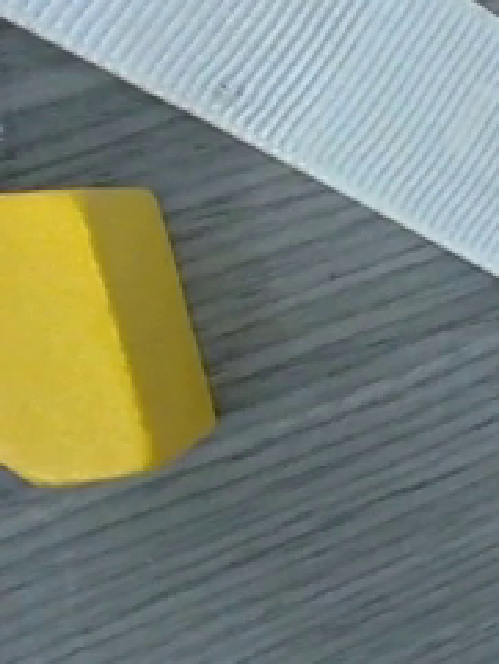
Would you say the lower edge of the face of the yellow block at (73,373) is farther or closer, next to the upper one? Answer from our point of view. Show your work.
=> Normal (right, down, forward): [-0.13, 0.11, -0.99]
Result: Farther.
